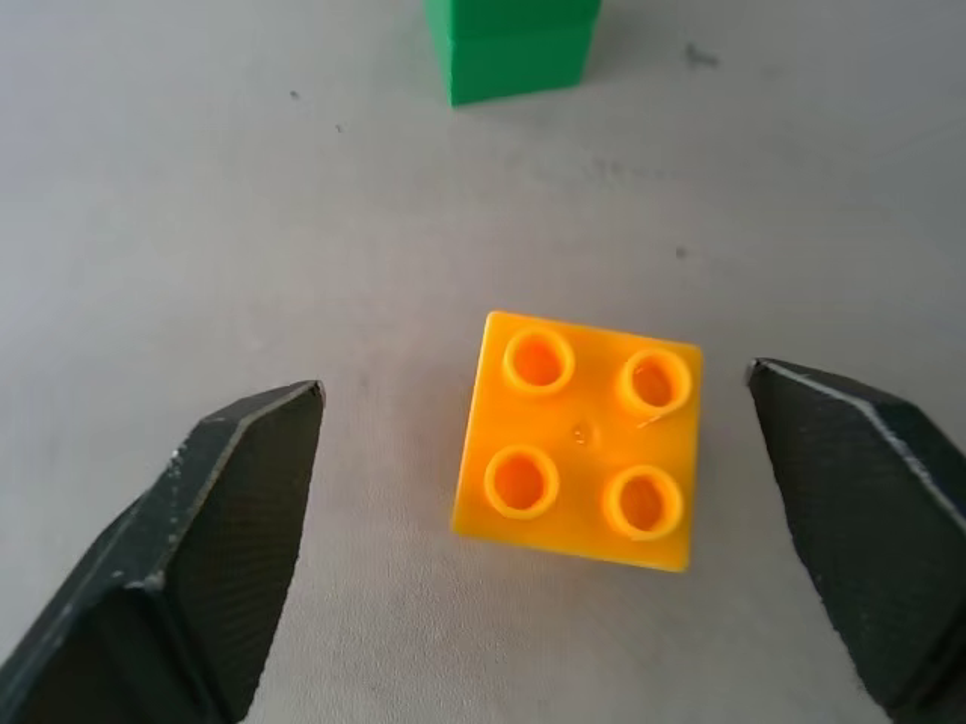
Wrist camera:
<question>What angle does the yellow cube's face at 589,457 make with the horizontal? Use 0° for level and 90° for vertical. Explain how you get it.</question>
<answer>Normal (right, down, forward): x=0.04, y=-0.29, z=-0.96
Up: x=0.03, y=-0.32, z=-0.95
Result: 2 degrees</answer>
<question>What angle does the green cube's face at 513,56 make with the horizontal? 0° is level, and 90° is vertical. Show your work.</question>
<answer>Normal (right, down, forward): x=0.21, y=0.91, z=-0.37
Up: x=0.03, y=-0.32, z=-0.95
Result: 86 degrees</answer>
